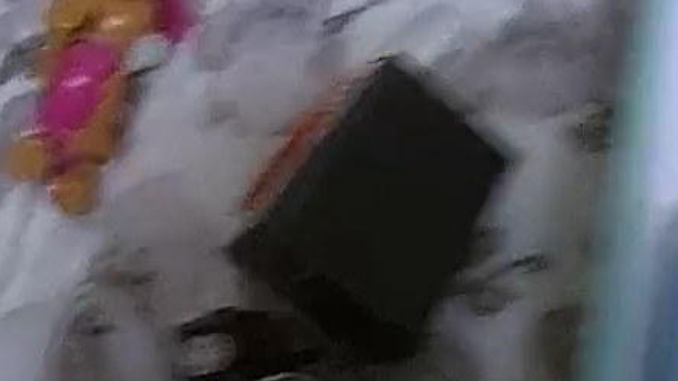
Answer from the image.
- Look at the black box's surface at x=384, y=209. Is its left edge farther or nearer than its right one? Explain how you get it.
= Normal (right, down, forward): [0.37, -0.25, -0.90]
Result: nearer
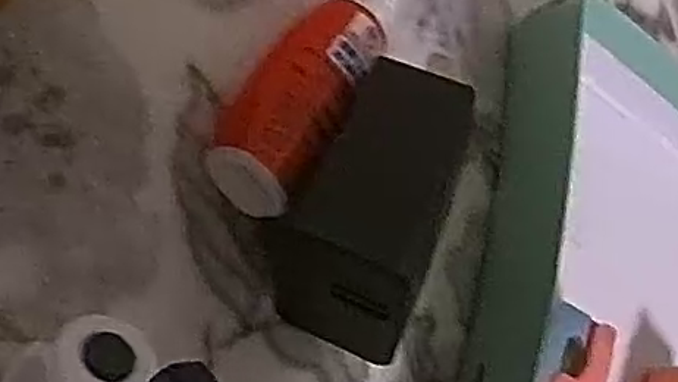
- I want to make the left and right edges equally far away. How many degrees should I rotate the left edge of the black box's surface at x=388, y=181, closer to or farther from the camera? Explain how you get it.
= Normal (right, down, forward): [0.07, -0.55, -0.83]
Result: turn it farther from the camera by 8 deg
